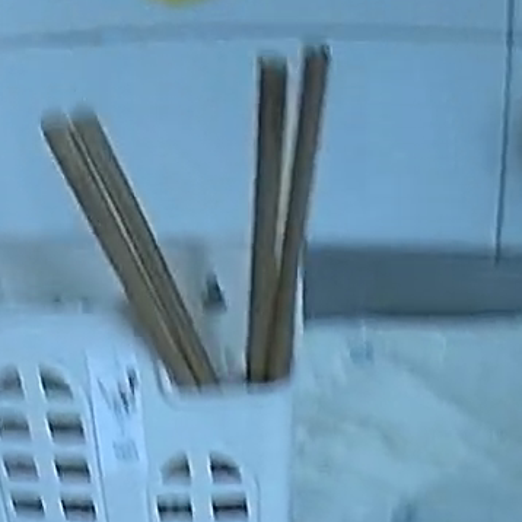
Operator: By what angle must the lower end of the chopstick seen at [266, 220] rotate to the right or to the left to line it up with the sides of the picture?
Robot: Turn it right by 4 degrees
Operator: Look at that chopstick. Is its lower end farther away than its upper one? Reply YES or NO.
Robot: YES
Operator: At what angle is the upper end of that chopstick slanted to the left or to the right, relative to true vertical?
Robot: Right by 4 degrees
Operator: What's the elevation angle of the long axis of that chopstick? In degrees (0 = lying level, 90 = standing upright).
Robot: 62 degrees
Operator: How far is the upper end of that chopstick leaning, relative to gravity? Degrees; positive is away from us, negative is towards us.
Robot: -28
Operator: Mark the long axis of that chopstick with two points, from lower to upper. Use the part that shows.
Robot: [255, 384] and [276, 57]
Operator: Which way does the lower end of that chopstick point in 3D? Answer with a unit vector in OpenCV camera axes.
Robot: x=-0.04, y=0.66, z=0.75
